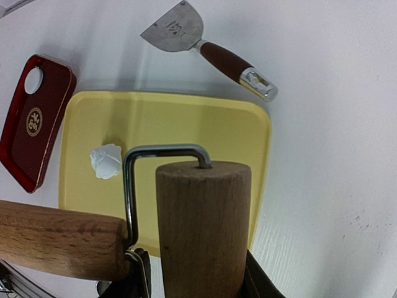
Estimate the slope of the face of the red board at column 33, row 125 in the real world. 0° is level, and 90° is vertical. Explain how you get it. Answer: Normal (right, down, forward): [-0.16, -0.02, -0.99]
Up: [-0.16, -0.02, -0.99]
Result: 0°.
